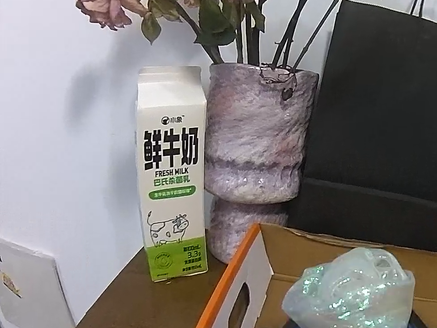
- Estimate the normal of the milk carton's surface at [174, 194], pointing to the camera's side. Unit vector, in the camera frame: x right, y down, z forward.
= [0.27, 0.27, -0.93]
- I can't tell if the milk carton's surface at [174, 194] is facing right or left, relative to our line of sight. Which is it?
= right
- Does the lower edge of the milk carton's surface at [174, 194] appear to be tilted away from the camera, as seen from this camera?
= yes
